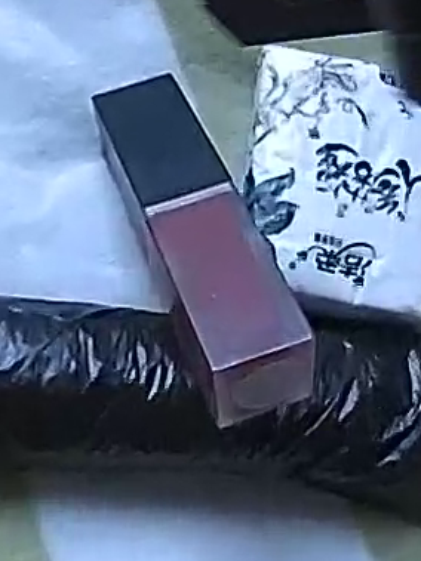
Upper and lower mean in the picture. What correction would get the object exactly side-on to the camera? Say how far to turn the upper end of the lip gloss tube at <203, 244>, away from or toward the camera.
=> turn it 38 degrees toward the camera
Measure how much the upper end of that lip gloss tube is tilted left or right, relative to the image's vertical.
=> 24 degrees left
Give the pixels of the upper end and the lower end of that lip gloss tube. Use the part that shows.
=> <128, 80> and <275, 410>
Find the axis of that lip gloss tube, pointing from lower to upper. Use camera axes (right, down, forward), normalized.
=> (-0.33, -0.76, 0.56)
